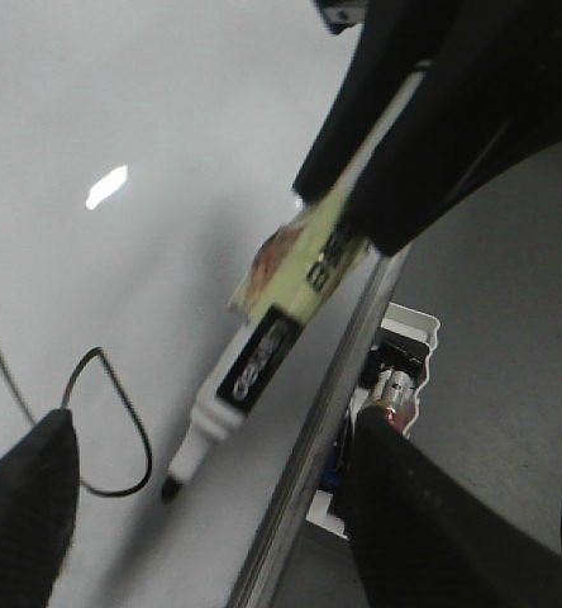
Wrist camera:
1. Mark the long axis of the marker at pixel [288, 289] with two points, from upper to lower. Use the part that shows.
[414, 67] and [167, 503]
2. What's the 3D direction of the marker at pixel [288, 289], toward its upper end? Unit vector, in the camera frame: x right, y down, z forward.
x=0.47, y=-0.84, z=0.27
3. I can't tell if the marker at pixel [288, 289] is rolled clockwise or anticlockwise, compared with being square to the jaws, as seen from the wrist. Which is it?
Clockwise
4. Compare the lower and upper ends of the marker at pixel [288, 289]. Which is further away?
Upper
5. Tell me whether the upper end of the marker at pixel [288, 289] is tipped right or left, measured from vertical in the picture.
Right
